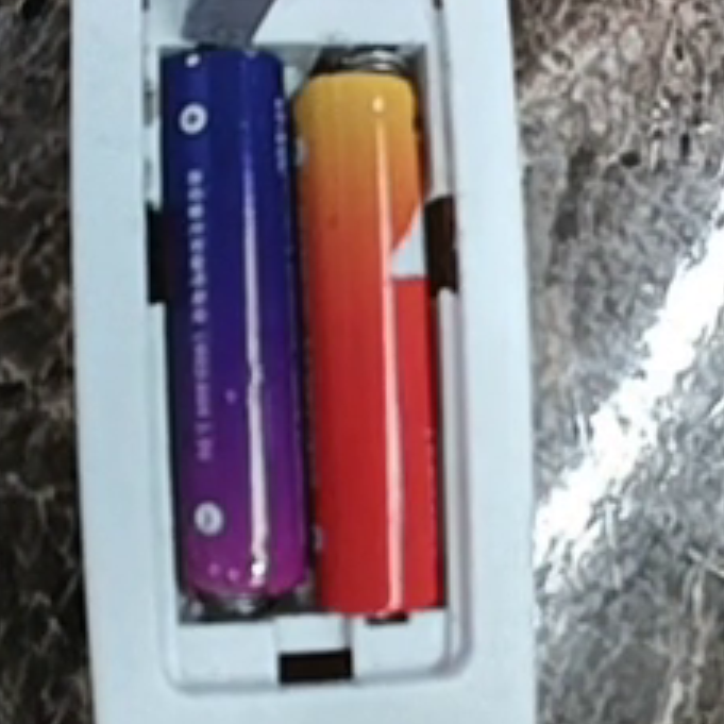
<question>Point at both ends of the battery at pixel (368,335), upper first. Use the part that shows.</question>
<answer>(348,55) and (386,614)</answer>
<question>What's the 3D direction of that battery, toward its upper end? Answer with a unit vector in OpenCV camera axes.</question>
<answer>(-0.07, -1.00, 0.04)</answer>
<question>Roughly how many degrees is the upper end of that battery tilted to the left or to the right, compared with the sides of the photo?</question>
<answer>Left by 4°</answer>
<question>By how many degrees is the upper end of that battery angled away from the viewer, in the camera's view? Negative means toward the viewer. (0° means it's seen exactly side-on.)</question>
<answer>4</answer>
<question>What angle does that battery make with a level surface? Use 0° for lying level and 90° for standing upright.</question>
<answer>0°</answer>
